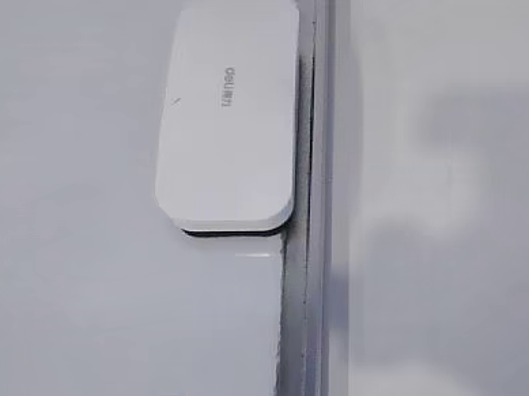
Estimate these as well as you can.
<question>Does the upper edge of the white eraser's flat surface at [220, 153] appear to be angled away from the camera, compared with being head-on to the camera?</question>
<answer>yes</answer>
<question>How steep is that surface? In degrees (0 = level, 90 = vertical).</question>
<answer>5°</answer>
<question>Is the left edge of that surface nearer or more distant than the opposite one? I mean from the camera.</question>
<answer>more distant</answer>
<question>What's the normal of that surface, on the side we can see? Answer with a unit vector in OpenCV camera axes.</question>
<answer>(-0.16, -0.47, -0.87)</answer>
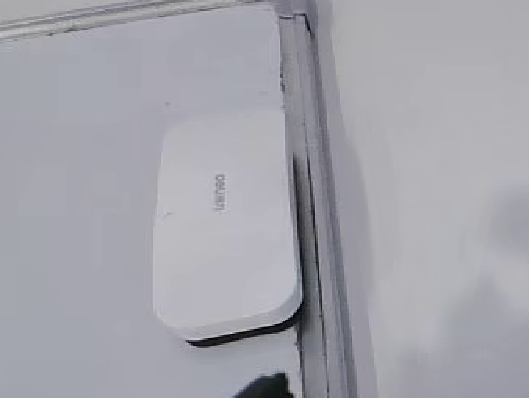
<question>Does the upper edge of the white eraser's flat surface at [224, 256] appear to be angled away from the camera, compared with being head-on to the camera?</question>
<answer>yes</answer>
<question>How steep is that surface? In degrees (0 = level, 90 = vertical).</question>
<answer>4°</answer>
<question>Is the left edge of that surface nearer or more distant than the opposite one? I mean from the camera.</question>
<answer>more distant</answer>
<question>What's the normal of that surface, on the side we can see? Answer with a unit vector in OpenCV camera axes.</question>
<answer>(-0.27, -0.60, -0.75)</answer>
